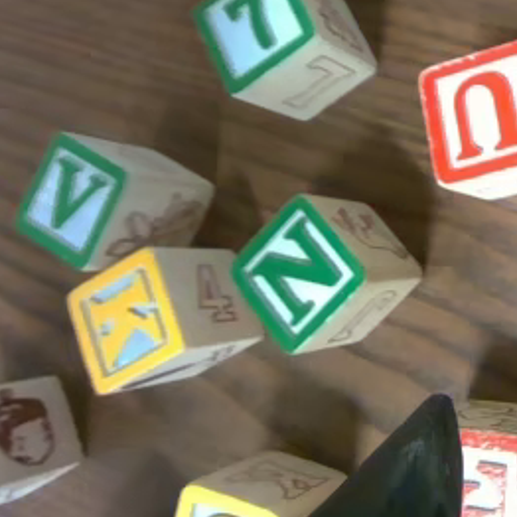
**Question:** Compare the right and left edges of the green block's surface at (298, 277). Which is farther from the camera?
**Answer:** left

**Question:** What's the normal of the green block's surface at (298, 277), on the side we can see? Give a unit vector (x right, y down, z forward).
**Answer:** (-0.62, -0.03, -0.78)

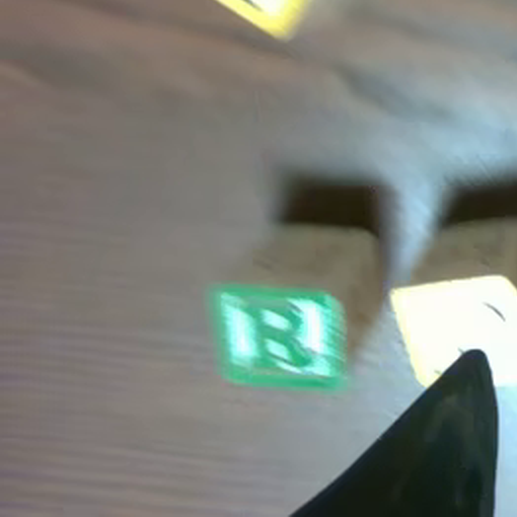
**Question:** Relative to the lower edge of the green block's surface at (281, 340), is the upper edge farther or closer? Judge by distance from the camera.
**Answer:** closer

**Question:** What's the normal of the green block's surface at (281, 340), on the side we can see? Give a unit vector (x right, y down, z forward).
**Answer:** (-0.43, 0.48, -0.76)

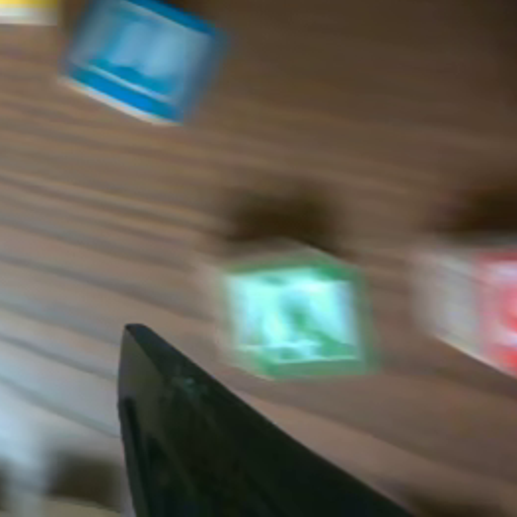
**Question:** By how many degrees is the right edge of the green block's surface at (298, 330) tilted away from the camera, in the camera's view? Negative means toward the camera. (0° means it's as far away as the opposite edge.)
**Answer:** 16

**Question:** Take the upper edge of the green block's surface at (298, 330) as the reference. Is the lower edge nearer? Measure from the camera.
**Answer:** no

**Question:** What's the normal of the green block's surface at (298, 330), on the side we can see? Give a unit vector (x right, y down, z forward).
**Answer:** (0.22, 0.18, -0.96)

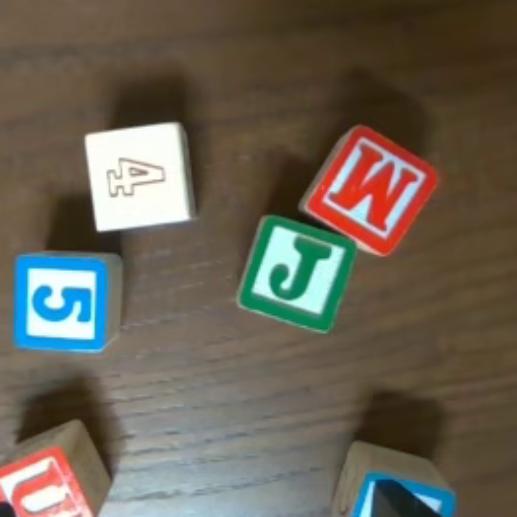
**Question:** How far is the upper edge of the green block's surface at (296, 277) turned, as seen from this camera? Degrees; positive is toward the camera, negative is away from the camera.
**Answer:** 6

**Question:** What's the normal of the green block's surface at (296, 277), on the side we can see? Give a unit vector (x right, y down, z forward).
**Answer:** (0.03, 0.07, -1.00)

